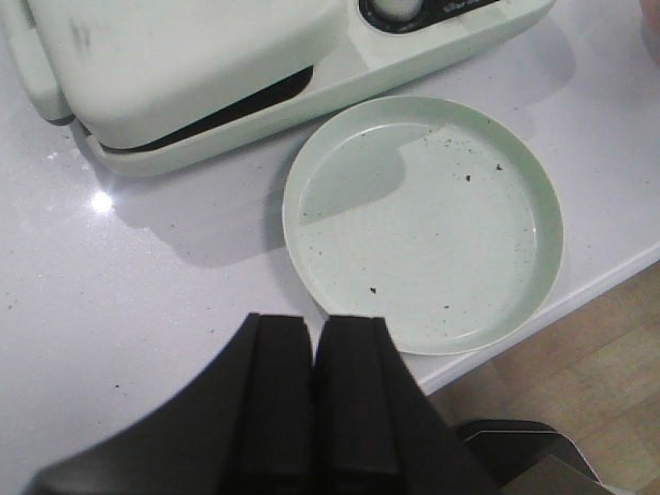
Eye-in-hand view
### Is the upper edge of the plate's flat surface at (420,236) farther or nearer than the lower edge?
Farther.

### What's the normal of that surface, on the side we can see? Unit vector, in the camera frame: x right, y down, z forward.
x=0.07, y=-0.35, z=-0.93

